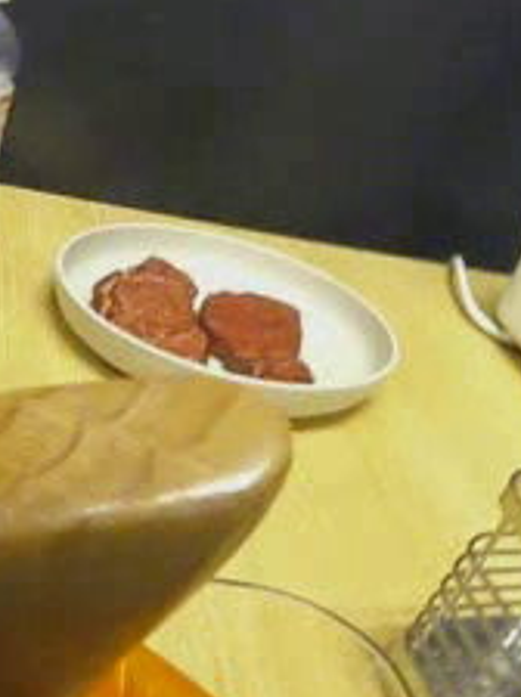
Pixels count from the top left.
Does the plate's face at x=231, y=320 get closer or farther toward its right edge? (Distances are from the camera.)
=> farther
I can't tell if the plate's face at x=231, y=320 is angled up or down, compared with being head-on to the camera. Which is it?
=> up
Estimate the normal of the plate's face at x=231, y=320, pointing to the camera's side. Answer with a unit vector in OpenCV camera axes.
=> (0.33, -0.81, -0.49)
